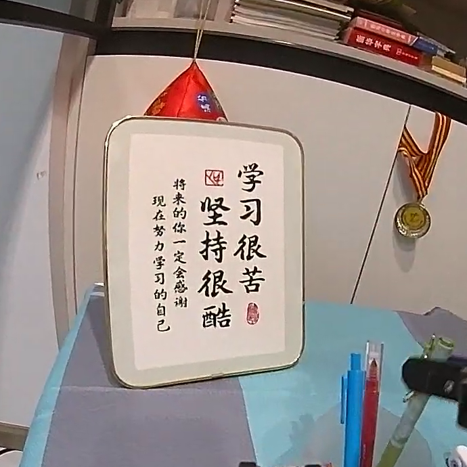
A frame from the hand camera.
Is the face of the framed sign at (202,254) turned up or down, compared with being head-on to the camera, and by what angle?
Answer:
up by 3°
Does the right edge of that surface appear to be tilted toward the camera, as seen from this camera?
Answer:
no
